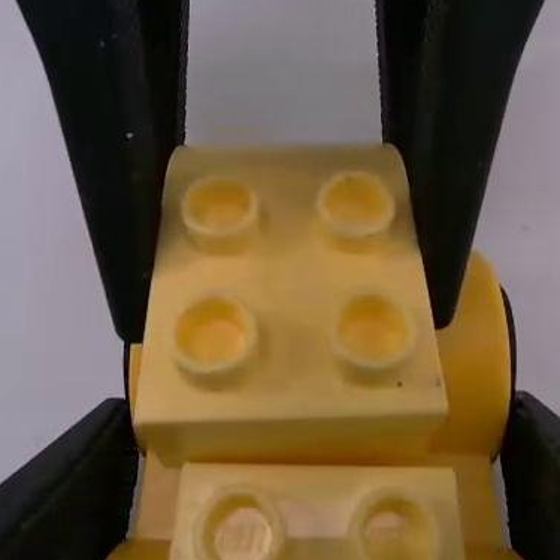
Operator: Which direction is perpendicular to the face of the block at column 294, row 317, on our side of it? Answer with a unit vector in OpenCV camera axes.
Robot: [-0.08, -0.45, -0.89]
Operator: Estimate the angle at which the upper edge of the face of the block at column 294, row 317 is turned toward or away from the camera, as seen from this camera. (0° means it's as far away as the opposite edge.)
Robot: 23° away from the camera
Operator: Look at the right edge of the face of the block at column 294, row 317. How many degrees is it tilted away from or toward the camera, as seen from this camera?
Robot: 4° toward the camera
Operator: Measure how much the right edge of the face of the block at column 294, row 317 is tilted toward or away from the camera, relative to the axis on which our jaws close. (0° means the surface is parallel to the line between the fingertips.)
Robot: 1° toward the camera
